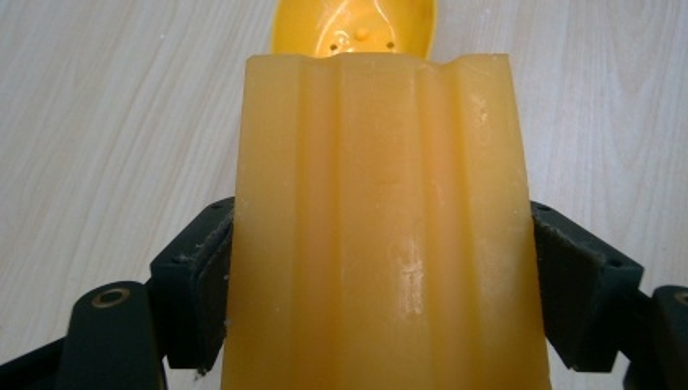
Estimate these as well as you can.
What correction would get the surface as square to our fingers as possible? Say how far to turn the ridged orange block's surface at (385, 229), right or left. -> turn it 1 degree right
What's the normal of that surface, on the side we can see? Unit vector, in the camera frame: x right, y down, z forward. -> (-0.02, -0.21, -0.98)
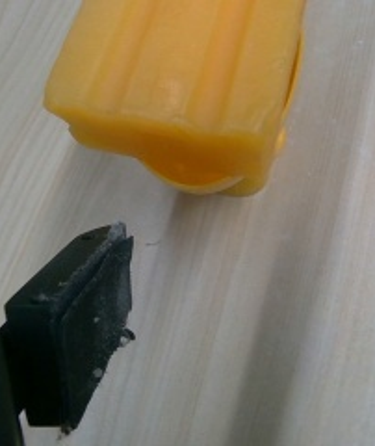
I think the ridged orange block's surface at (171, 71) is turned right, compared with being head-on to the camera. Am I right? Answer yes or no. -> no
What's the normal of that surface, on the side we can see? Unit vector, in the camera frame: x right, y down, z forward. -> (-0.18, -0.32, -0.93)
